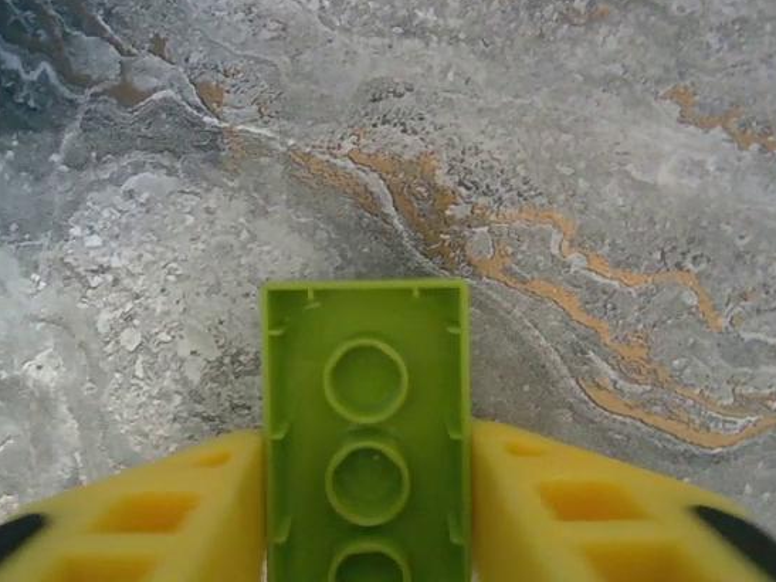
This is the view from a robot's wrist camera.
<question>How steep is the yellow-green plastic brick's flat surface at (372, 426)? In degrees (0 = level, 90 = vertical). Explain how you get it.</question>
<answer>Normal (right, down, forward): [0.00, 0.03, -1.00]
Up: [0.00, 0.08, -1.00]
Result: 3 deg.</answer>
